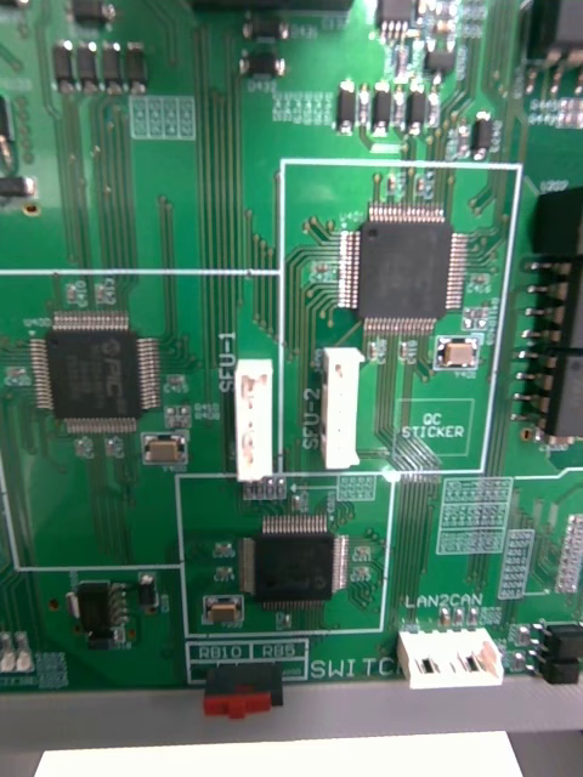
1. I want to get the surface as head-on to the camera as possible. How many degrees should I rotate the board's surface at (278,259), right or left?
Turn it left by 2 deg.
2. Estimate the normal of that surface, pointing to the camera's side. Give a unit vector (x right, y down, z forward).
[0.06, 0.27, -0.96]
